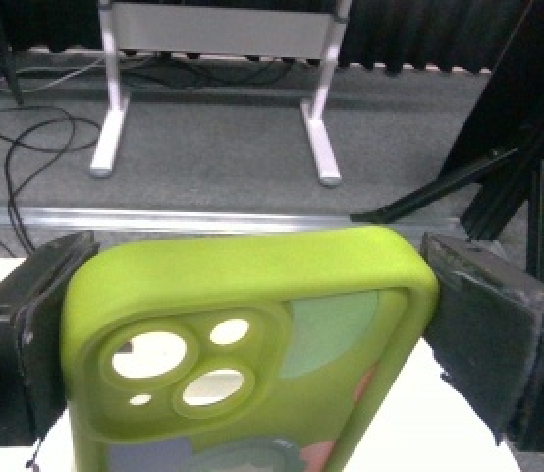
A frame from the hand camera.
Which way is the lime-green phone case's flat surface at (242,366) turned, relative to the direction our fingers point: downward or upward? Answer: down
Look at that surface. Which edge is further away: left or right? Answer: right
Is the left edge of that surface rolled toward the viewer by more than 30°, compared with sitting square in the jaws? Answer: nope
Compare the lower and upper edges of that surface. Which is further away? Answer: lower
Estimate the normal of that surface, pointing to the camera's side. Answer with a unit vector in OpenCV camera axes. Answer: [0.34, 0.54, -0.77]
